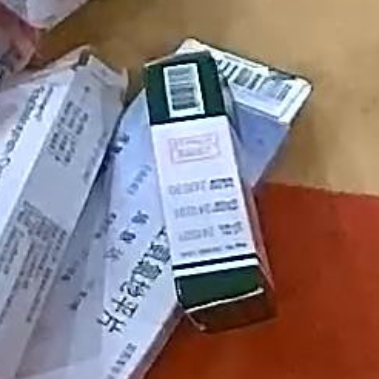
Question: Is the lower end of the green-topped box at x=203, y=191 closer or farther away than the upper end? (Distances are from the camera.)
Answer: closer

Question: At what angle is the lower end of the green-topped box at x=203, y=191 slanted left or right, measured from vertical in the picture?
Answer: 11 degrees right

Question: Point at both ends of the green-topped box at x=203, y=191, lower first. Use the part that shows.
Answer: x=230, y=326 and x=179, y=52

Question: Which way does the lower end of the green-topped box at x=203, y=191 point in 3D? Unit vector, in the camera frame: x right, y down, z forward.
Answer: x=0.13, y=0.89, z=-0.44

